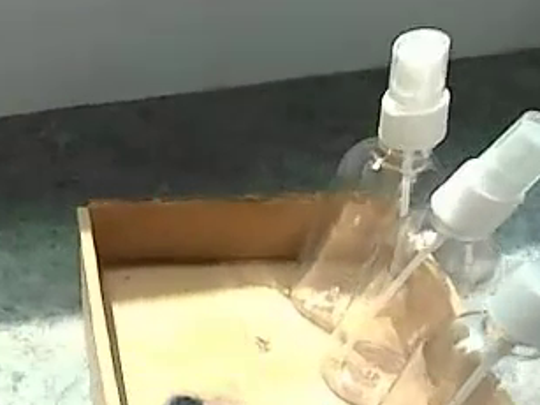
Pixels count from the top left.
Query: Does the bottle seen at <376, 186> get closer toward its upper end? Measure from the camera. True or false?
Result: true
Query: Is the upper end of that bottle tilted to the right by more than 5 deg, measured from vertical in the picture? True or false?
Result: true
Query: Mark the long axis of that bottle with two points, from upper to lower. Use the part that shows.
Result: <453, 34> and <306, 322>
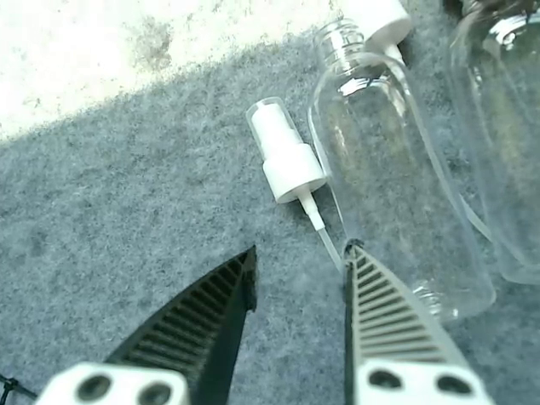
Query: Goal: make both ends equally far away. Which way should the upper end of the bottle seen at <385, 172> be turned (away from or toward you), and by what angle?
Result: turn it toward me by 6 deg
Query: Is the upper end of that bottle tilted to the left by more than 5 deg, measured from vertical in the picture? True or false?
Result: true
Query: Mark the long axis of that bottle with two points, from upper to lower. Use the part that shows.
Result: <316, 32> and <458, 319>
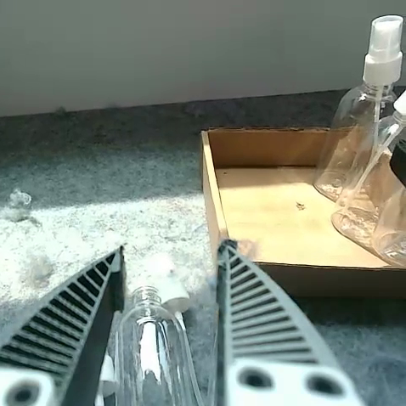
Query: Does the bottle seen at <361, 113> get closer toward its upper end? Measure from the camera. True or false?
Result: true
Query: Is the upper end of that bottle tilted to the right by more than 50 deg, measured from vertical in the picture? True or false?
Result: false
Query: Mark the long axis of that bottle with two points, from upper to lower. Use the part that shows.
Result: <405, 17> and <320, 195>
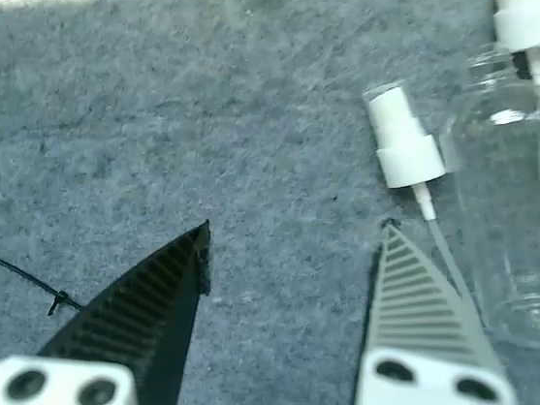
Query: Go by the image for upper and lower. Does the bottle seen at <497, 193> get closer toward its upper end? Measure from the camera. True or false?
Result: true
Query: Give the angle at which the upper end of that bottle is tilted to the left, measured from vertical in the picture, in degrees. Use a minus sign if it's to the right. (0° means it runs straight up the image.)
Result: 6
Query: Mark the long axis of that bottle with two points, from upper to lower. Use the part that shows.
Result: <481, 48> and <512, 345>
